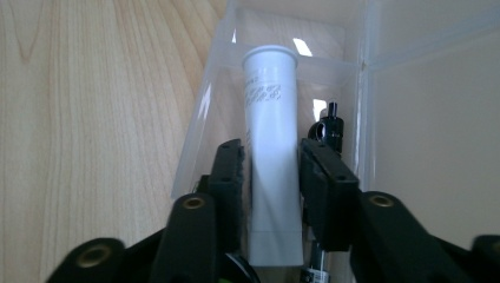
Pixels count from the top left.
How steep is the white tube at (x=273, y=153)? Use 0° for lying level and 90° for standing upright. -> 4 deg
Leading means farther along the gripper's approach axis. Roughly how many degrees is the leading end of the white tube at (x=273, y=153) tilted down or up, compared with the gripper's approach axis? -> up by 51 deg
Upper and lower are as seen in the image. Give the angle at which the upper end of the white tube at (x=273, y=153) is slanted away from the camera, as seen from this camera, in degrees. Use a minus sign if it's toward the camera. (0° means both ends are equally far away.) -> 22
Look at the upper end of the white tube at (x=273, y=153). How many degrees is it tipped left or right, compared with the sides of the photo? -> left by 2 deg
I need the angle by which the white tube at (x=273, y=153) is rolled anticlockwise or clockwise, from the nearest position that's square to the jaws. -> anticlockwise by 1 deg
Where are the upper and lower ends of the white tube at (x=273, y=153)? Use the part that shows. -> (x=268, y=46) and (x=278, y=265)
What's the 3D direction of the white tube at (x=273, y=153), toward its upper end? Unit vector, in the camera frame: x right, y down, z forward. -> [-0.01, -0.93, 0.36]
